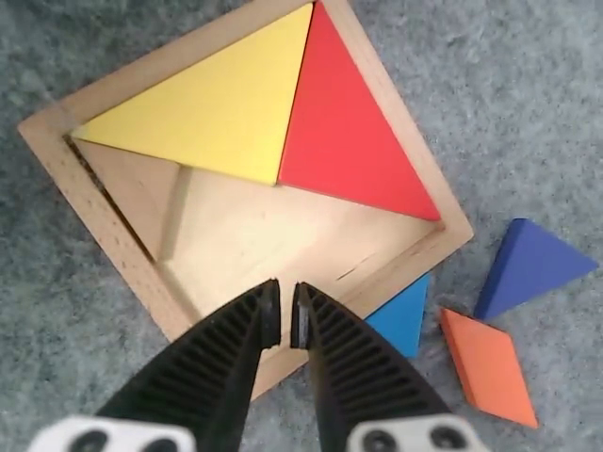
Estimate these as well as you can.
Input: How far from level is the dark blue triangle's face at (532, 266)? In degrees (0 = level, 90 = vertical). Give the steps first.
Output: Normal (right, down, forward): x=0.22, y=0.02, z=-0.98
Up: x=0.23, y=0.01, z=-0.97
Result: 1 deg
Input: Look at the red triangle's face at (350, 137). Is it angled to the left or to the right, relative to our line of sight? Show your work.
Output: Normal (right, down, forward): x=0.25, y=0.01, z=-0.97
Result: right
